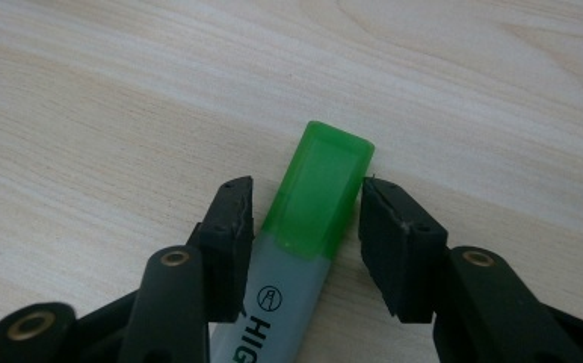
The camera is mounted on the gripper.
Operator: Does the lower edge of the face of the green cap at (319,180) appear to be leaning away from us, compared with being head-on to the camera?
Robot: No.
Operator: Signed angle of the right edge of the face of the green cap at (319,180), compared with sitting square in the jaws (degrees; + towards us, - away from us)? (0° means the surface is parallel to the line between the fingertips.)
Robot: 10
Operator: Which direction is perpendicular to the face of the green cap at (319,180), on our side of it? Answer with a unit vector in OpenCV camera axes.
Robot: [-0.14, -0.34, -0.93]
